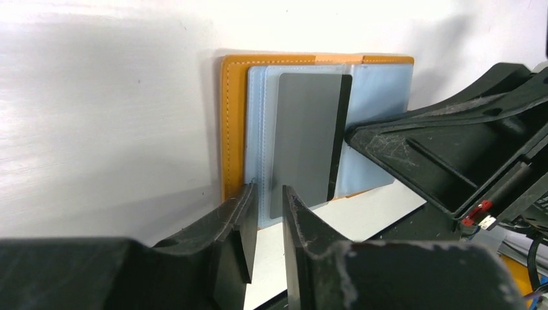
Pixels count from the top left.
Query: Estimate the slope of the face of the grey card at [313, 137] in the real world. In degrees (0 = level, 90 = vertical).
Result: 1 deg
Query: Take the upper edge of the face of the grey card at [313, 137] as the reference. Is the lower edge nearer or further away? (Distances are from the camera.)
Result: Further away
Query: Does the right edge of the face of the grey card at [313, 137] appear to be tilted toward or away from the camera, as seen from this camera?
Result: Away from the camera
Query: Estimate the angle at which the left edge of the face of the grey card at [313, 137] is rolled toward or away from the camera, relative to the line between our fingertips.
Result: 37 deg toward the camera
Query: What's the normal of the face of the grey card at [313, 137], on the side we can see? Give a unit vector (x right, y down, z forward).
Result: [0.57, 0.29, -0.77]
